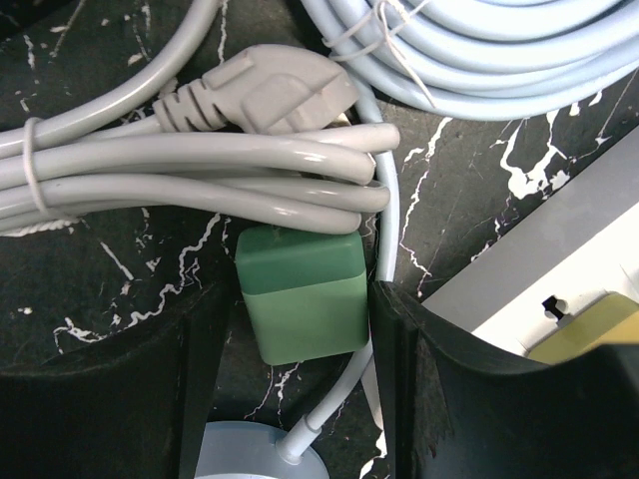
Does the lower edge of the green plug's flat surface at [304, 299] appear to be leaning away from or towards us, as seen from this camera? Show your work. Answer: Normal (right, down, forward): x=0.09, y=0.44, z=-0.89
Result: Away from us.
